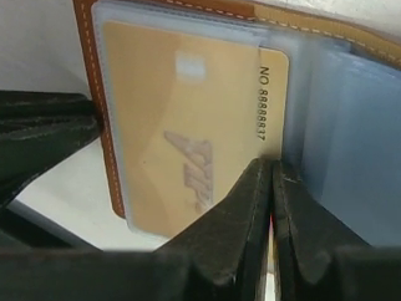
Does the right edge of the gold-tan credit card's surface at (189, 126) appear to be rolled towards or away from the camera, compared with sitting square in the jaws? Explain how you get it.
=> Normal (right, down, forward): [-0.43, 0.56, -0.71]
Line between the fingertips: [0.99, 0.01, -0.15]
Result: Towards.
